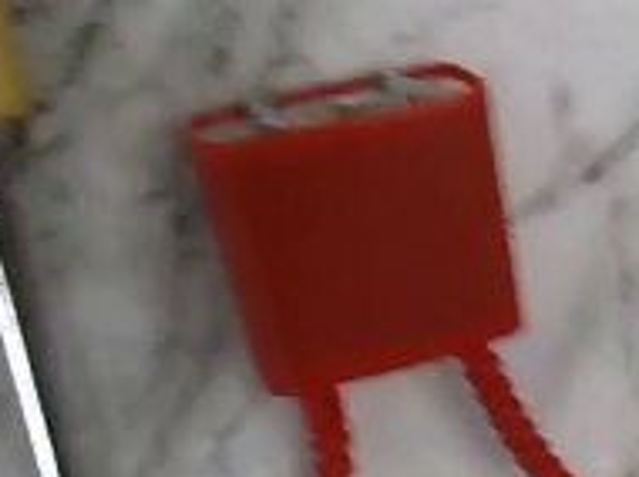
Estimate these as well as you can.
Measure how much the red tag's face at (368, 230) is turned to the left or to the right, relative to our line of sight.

Right by 13°.

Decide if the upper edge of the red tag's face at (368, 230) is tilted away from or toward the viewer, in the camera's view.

Toward.

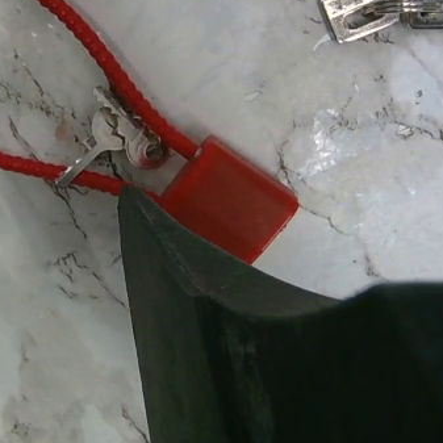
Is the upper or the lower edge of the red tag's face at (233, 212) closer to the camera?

Upper.

